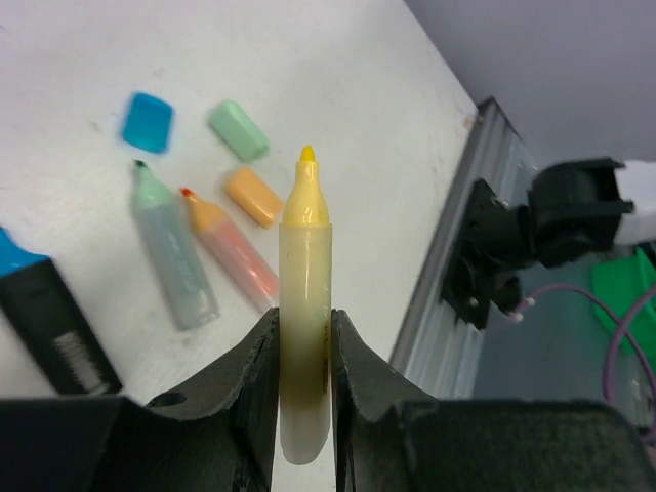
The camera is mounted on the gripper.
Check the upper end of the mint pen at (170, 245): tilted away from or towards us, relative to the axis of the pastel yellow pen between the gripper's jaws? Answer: Away.
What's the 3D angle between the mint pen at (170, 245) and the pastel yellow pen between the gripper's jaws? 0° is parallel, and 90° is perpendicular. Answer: 23 degrees.
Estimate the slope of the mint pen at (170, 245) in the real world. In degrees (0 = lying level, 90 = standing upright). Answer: 0 degrees.
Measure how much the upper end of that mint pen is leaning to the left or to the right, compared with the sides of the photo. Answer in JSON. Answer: {"direction": "left", "degrees": 21}
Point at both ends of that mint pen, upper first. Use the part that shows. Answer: (138, 160) and (200, 325)
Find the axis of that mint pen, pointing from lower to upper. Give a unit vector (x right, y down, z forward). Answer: (-0.36, -0.93, 0.03)
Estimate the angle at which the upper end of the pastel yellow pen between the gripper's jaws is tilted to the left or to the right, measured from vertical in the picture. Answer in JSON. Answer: {"direction": "right", "degrees": 1}
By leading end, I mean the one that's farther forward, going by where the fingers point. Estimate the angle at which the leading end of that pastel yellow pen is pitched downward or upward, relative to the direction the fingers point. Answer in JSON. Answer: {"direction": "up", "degrees": 43}
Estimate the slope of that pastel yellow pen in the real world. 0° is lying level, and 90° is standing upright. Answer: 17 degrees.
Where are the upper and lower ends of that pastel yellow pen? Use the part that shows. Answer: (310, 147) and (302, 463)
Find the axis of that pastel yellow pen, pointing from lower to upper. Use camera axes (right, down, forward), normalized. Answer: (0.03, -1.00, -0.01)
